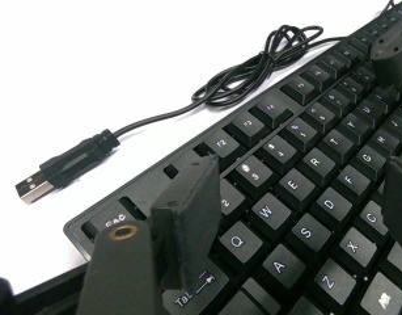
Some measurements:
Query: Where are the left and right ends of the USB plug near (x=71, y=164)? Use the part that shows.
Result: (x=19, y=196) and (x=115, y=137)
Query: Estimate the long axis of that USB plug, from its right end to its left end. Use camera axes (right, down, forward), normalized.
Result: x=-0.76, y=0.59, z=-0.27
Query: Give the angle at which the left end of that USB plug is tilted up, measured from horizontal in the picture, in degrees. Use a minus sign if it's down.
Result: -31
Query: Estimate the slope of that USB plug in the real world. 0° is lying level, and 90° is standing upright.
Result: 5°
